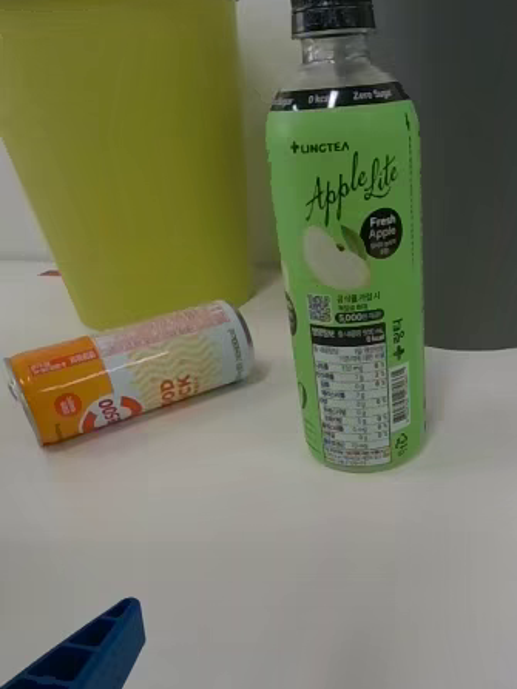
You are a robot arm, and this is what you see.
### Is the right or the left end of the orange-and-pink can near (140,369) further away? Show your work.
Ends: right (249,332); left (20,411)
Axis, left to right (right, down, forward): [0.88, -0.32, 0.35]
Result: The right end

